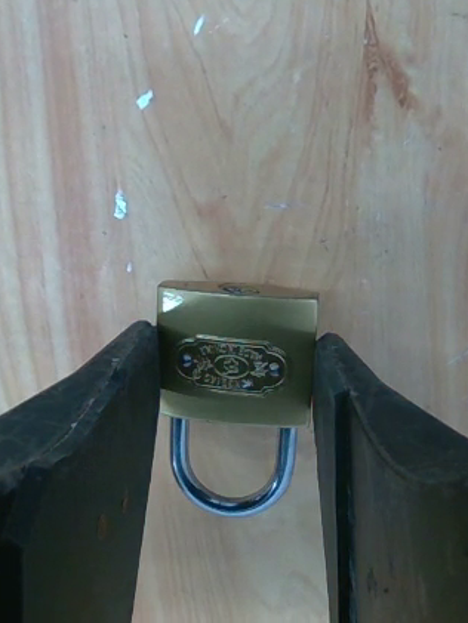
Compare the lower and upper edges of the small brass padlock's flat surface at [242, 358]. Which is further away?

The lower edge.

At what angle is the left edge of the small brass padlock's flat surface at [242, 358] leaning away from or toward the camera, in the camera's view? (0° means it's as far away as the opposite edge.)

Away from the camera by 5 degrees.

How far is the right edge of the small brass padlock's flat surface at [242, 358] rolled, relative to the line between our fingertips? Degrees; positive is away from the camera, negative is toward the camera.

-2

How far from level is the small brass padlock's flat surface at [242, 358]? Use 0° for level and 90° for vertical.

4 degrees.

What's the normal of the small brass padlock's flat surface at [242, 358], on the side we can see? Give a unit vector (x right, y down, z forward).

[-0.09, 0.26, -0.96]

